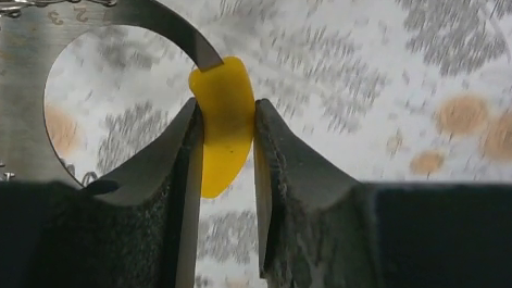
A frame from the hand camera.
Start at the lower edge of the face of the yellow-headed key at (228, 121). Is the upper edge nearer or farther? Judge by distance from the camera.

nearer

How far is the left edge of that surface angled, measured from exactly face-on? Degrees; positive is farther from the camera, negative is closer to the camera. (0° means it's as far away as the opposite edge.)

-14

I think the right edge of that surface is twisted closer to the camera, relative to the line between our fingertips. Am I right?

no

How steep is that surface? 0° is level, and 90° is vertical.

12 degrees

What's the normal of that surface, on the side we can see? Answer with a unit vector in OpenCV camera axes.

x=0.22, y=0.72, z=-0.66

